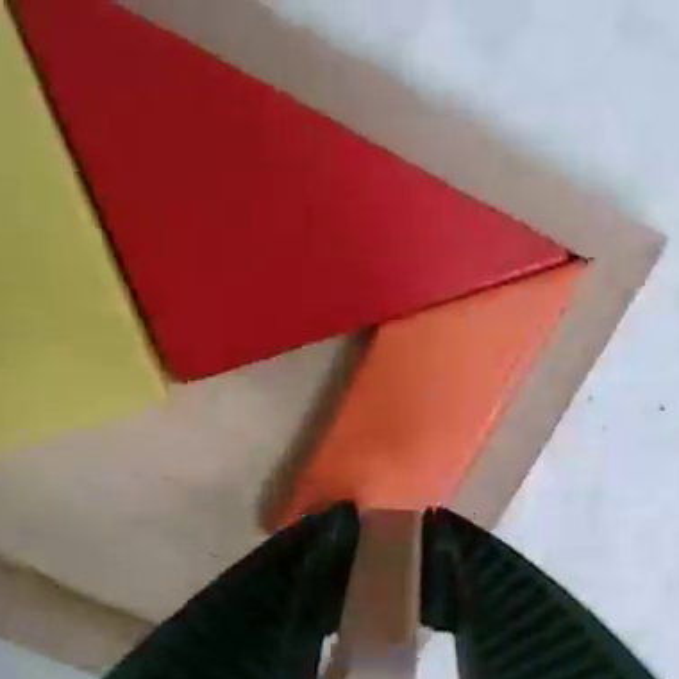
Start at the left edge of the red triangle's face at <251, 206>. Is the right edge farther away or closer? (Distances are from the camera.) closer
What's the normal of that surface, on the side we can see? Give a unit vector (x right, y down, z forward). x=-0.09, y=0.23, z=-0.97
